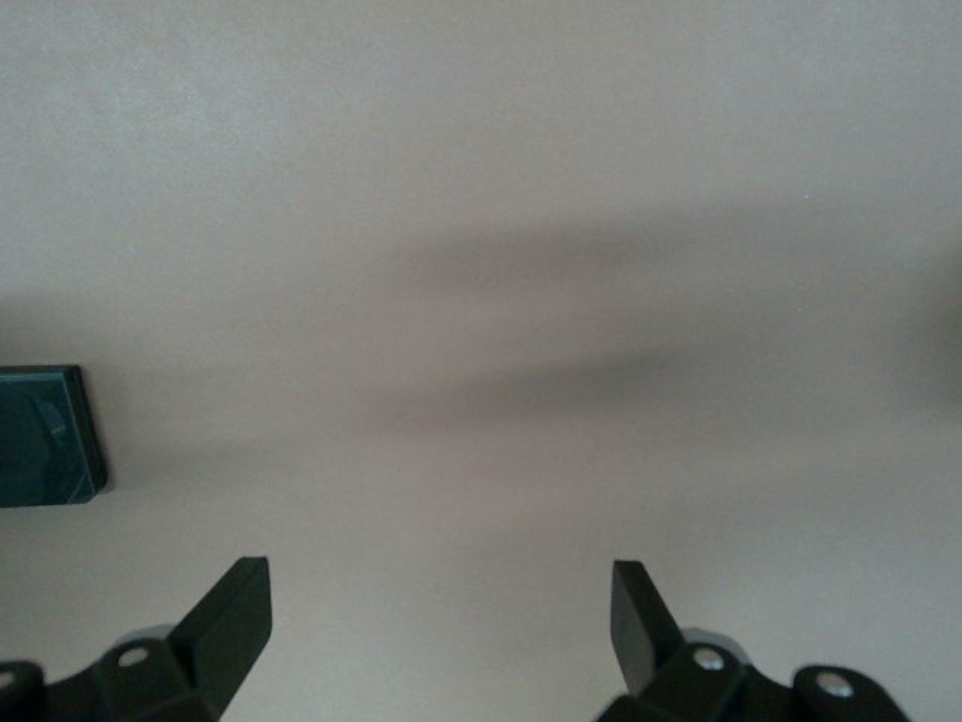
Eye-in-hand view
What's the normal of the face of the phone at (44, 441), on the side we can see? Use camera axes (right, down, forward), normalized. x=0.10, y=0.31, z=-0.95
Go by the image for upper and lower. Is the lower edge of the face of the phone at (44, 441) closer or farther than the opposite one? Farther.
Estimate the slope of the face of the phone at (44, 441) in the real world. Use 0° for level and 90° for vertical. 1°.
